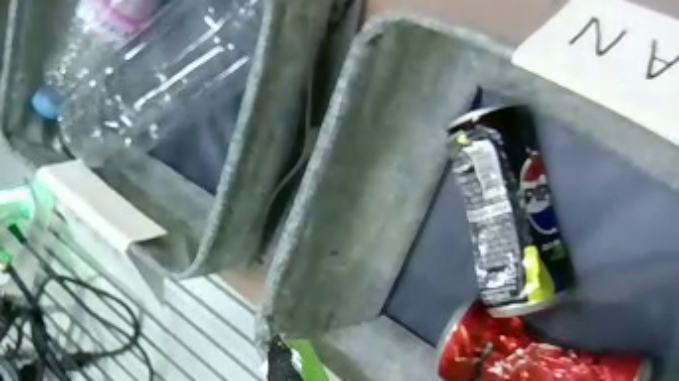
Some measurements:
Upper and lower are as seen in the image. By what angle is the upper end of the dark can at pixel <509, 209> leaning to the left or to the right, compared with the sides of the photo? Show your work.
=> Ends: upper <481, 108>; lower <532, 311>
Result: 14 degrees to the left.
